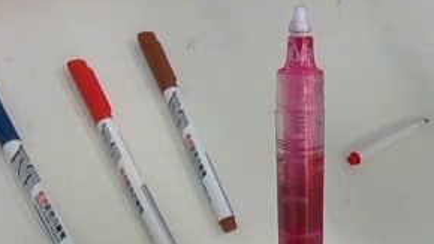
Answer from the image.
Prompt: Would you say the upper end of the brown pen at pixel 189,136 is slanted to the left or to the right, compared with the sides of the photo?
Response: Left.

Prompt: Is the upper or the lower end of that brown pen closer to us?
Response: Lower.

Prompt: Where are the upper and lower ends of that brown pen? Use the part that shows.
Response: 144,32 and 231,232

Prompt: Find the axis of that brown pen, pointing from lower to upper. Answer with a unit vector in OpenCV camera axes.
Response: [-0.37, -0.85, 0.38]

